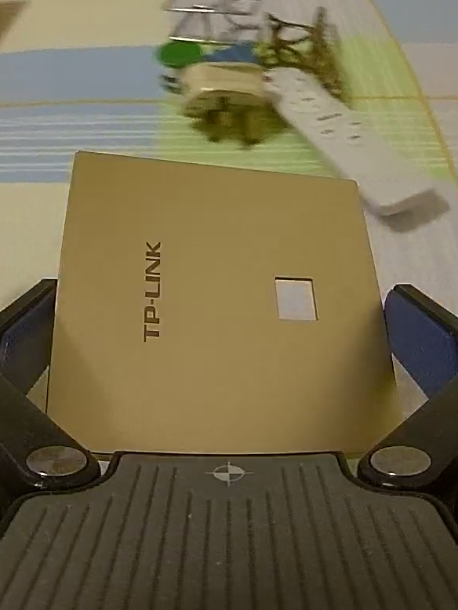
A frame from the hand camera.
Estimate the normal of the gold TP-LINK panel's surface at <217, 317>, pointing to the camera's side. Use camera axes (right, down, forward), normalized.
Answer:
x=0.23, y=-0.40, z=-0.89
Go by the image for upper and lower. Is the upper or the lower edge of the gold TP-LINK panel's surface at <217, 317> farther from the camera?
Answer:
Upper
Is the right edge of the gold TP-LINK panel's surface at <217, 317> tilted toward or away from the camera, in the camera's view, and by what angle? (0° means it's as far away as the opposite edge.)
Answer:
Away by 13°
